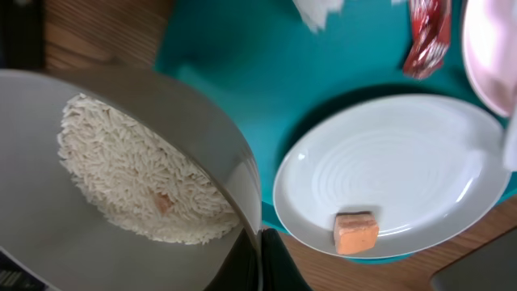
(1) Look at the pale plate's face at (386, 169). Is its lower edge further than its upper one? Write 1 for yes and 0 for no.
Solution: 1
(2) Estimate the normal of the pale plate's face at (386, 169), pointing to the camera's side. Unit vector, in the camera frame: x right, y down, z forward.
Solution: (-0.07, 0.59, -0.81)
